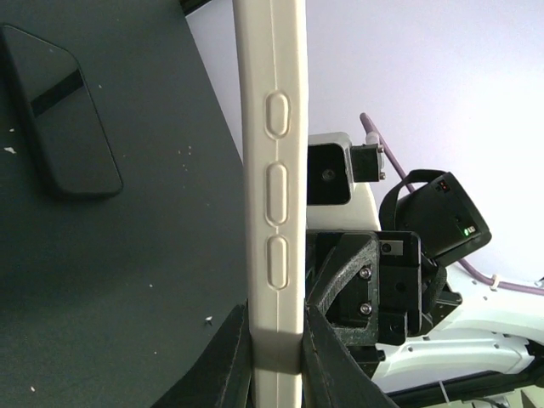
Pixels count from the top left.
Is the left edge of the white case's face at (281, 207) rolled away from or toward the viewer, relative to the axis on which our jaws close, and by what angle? Away by 1°
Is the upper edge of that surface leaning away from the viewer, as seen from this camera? No
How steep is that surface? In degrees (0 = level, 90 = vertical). 83°
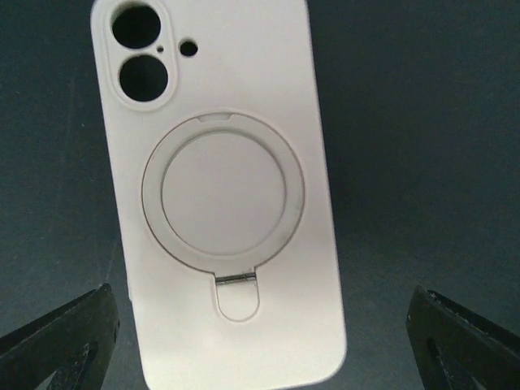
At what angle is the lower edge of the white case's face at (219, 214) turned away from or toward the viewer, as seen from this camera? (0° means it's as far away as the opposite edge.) Away by 6°
